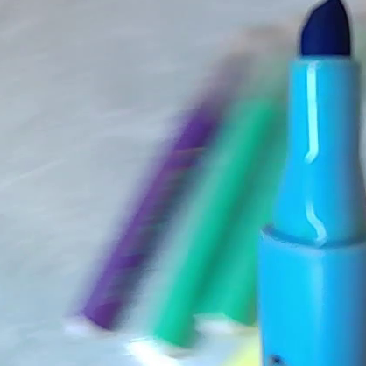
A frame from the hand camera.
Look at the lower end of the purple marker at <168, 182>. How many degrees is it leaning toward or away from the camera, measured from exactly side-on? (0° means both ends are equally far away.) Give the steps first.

Ends: lower <86, 340>; upper <258, 23>
Axis, upper to lower (right, down, forward): x=-0.48, y=0.87, z=-0.10
Result: toward by 6 degrees

